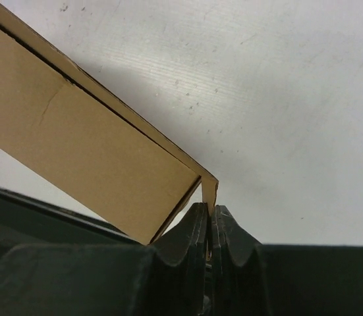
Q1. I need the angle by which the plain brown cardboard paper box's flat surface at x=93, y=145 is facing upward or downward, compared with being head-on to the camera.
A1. Downward by 3°

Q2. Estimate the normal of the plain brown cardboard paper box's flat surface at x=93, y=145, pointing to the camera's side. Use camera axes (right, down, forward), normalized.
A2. (-0.01, 0.09, -1.00)

